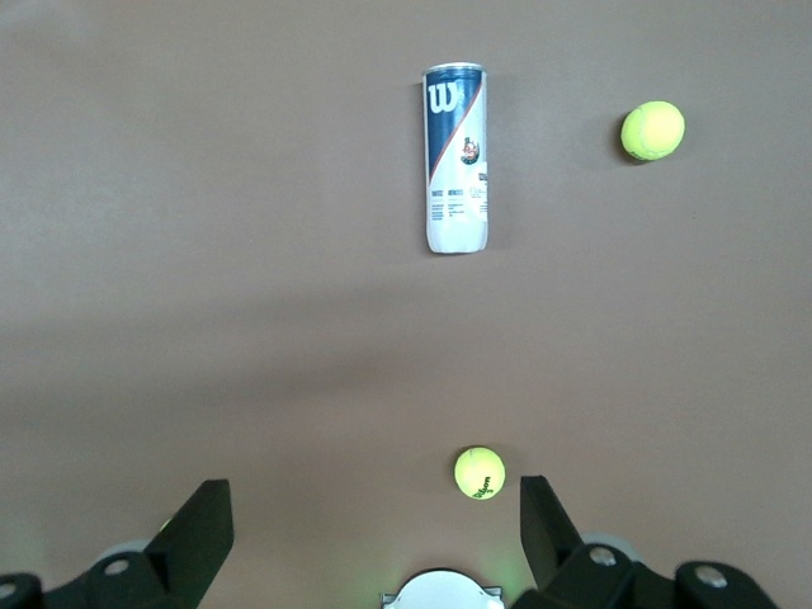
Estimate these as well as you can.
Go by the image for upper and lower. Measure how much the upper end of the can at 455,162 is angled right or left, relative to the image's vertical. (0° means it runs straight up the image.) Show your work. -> Ends: upper 455,63; lower 456,252
Result: 0°.
